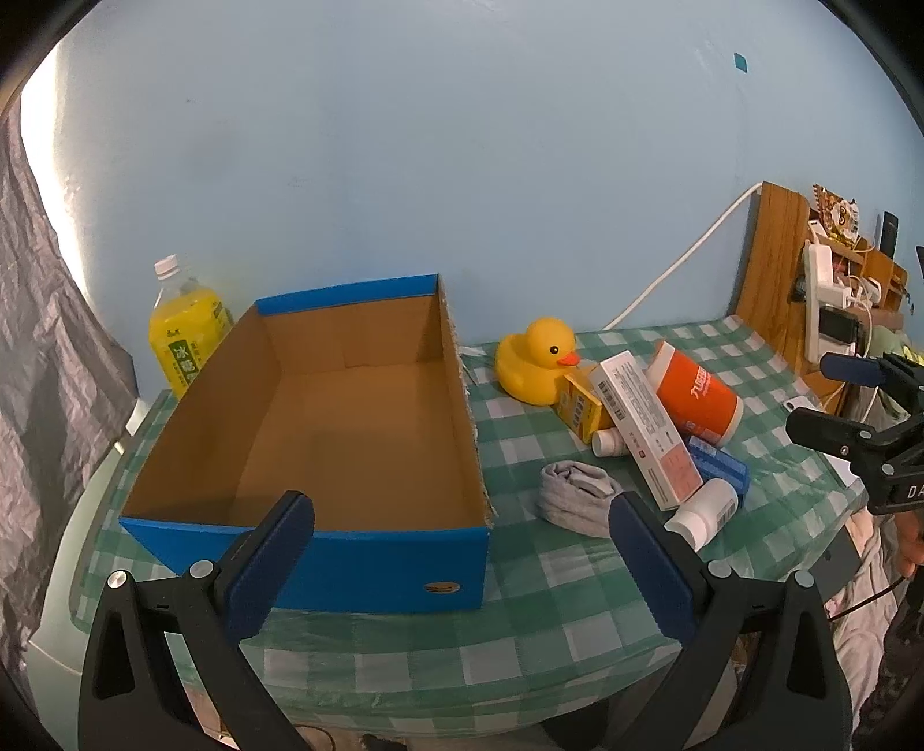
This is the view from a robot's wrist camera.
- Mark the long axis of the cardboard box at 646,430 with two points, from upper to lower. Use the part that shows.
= 605,359 and 682,503
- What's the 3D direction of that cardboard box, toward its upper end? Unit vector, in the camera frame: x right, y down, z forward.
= x=-0.42, y=-0.84, z=0.35
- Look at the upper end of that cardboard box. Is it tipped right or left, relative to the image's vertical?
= left
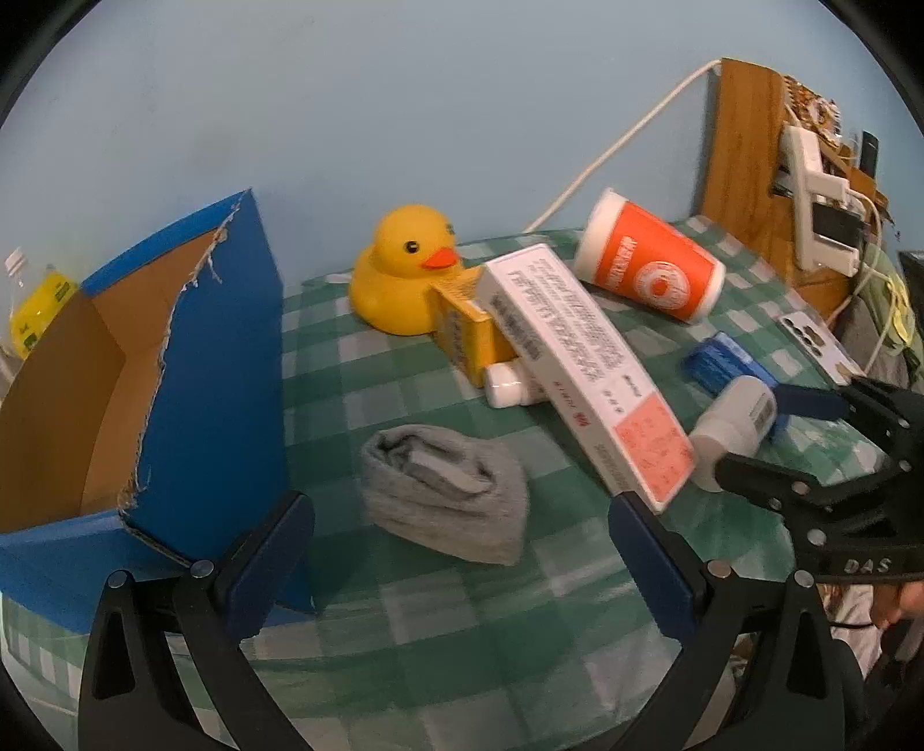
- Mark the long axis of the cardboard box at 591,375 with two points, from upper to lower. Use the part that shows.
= 498,253 and 670,505
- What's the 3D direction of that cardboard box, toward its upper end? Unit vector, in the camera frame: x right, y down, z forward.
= x=-0.54, y=-0.81, z=0.20
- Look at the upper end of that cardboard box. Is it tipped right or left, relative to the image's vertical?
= left
